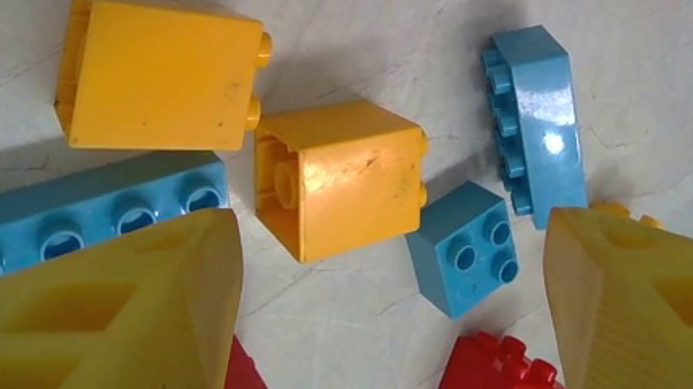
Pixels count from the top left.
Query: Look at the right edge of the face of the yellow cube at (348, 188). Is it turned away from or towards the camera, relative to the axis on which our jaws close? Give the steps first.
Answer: Normal (right, down, forward): x=0.49, y=0.36, z=-0.80
Line between the fingertips: x=1.00, y=0.00, z=-0.06
Result: away from the camera
